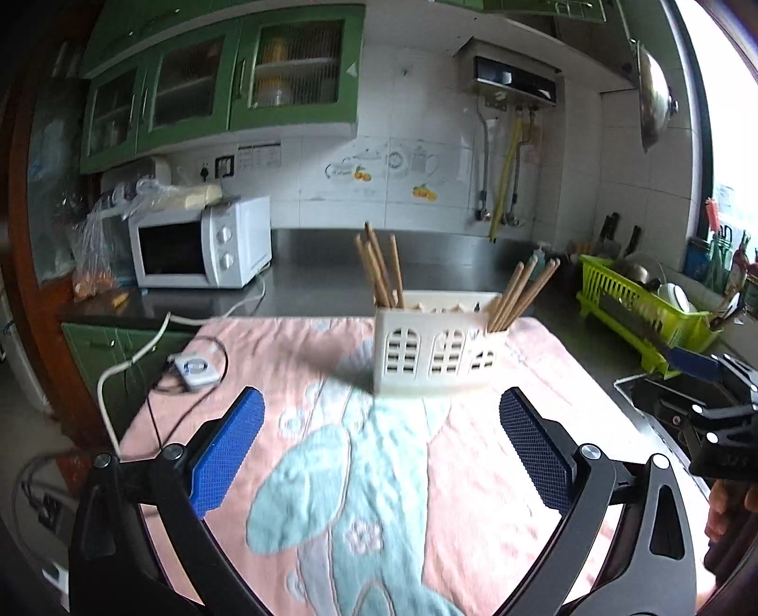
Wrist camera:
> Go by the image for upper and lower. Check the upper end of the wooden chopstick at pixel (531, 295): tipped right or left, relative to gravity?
Right.
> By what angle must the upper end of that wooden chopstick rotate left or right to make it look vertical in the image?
Turn it 38° left.
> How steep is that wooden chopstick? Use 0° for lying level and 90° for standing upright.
63°.
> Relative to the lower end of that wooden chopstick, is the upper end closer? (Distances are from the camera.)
Yes.
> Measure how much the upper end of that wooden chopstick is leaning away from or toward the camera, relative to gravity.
19° toward the camera.
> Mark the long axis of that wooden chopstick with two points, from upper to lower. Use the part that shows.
(557, 259) and (503, 329)
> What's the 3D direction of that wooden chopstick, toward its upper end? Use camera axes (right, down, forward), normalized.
x=0.17, y=-0.61, z=-0.78
